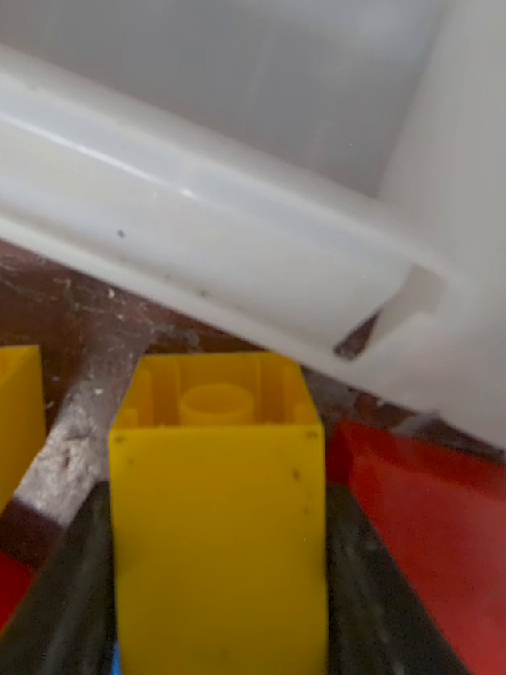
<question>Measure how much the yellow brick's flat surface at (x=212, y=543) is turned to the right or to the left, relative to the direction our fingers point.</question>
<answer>1° to the left.</answer>
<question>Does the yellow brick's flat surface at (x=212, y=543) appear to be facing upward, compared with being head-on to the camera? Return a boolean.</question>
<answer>False</answer>
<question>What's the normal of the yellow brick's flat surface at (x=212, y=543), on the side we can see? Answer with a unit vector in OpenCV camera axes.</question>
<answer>x=0.06, y=0.28, z=-0.96</answer>
